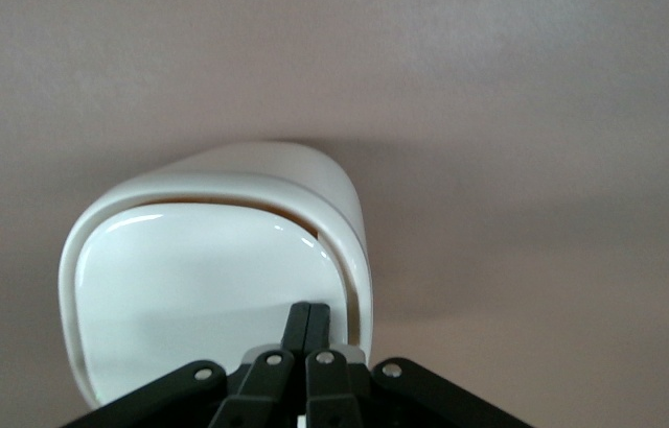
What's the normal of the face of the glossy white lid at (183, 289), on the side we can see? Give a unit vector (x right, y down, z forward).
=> x=-0.09, y=0.34, z=-0.94
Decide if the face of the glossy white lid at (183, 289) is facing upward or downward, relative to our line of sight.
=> Down.
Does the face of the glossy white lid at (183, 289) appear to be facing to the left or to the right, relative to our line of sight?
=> Left.
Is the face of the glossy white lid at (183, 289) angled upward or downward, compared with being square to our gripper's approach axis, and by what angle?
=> 7 degrees down.
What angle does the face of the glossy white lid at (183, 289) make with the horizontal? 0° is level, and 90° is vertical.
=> 2 degrees.
